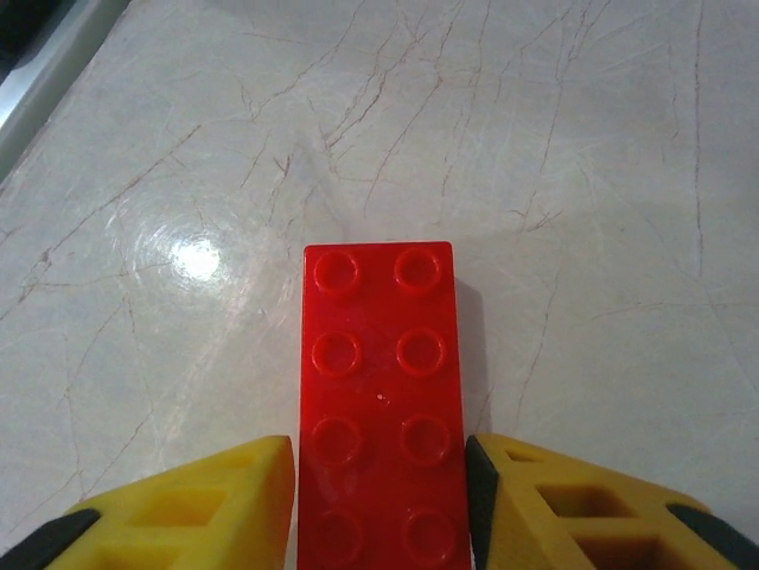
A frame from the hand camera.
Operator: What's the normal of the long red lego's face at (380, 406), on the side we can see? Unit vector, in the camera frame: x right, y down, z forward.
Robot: (-0.03, -0.22, -0.97)
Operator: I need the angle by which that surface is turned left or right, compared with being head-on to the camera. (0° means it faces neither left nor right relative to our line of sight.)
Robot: 2 degrees left
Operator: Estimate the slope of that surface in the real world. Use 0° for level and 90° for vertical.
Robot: 2 degrees
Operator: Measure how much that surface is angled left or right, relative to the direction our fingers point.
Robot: 2 degrees left
